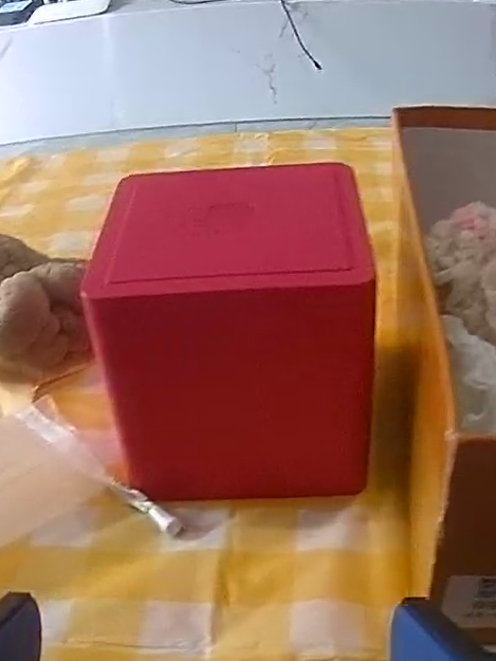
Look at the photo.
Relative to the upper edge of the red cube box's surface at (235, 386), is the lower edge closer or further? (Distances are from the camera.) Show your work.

Normal (right, down, forward): x=-0.03, y=0.57, z=-0.82
Result: Further

